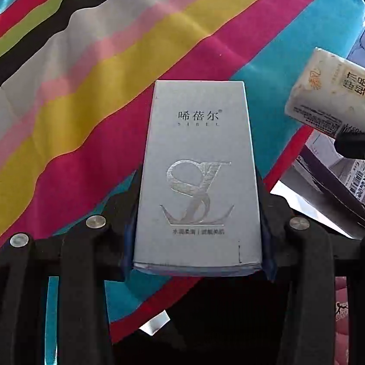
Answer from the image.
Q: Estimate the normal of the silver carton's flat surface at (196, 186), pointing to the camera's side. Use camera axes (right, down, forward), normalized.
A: x=-0.08, y=-0.38, z=-0.92
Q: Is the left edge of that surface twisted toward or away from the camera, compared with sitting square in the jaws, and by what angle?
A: 3° away from the camera
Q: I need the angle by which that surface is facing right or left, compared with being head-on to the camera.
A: 2° left
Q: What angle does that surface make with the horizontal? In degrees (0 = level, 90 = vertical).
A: 9°
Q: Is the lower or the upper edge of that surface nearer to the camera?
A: the lower edge
